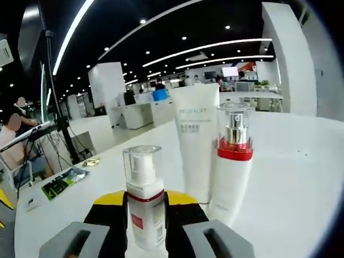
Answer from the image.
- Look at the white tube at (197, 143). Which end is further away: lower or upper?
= the lower end
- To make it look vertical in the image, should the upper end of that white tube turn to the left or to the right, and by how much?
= 0 degrees
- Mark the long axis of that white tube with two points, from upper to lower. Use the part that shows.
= (194, 83) and (194, 203)
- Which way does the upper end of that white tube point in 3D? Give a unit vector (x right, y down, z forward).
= x=-0.07, y=-0.98, z=-0.20
